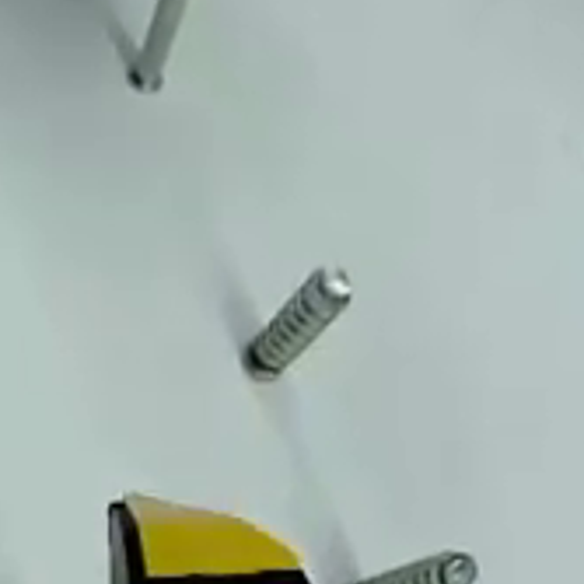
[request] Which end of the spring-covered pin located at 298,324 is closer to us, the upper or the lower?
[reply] The upper end.
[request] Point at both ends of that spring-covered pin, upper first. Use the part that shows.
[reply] 344,274 and 250,373
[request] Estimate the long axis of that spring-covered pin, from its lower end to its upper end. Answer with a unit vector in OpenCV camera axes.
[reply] (0.45, -0.51, -0.74)
